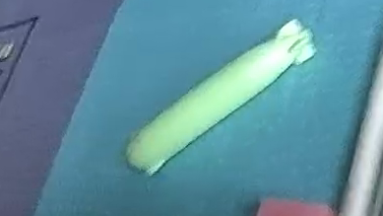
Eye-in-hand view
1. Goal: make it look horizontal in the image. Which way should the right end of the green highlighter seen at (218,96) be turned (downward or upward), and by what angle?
Turn it down by 36°
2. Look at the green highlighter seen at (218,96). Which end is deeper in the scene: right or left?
Left
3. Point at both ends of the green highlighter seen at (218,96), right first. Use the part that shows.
(310,32) and (129,164)
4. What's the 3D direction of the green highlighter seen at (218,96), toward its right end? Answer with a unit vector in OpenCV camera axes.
(0.80, -0.57, -0.19)
